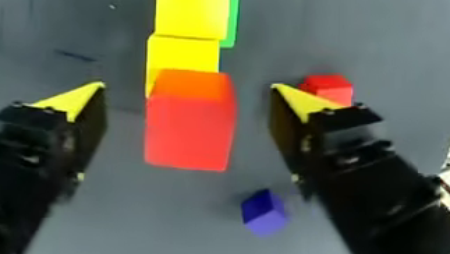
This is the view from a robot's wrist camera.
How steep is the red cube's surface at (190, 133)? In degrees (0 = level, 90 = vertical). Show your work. Normal (right, down, forward): [0.08, 0.45, -0.89]
Up: [0.07, 0.49, -0.87]
Result: 2 degrees.
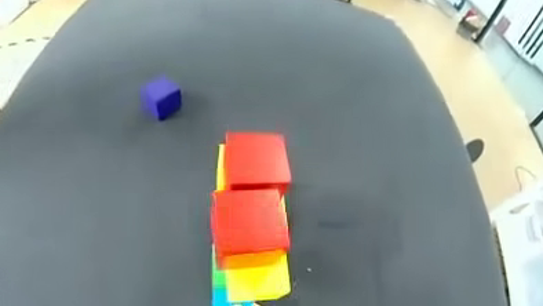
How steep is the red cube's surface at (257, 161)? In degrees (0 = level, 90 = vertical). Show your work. Normal (right, down, forward): [0.19, -0.59, -0.78]
Up: [0.20, -0.58, -0.79]
Result: 1 degree.
